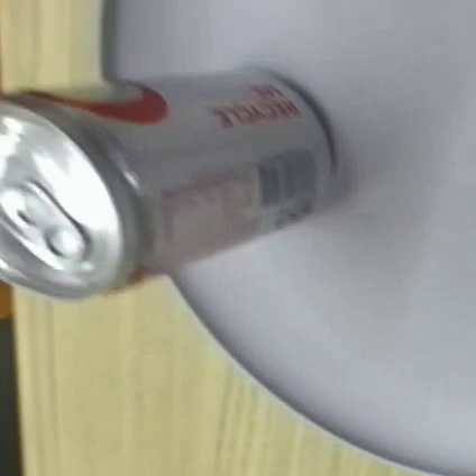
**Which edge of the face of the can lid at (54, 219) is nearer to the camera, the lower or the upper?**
Upper

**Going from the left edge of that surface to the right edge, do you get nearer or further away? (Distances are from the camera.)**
Nearer

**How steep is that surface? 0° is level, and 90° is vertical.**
6 degrees

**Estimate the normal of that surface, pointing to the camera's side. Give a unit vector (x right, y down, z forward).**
[-0.47, 0.28, -0.84]

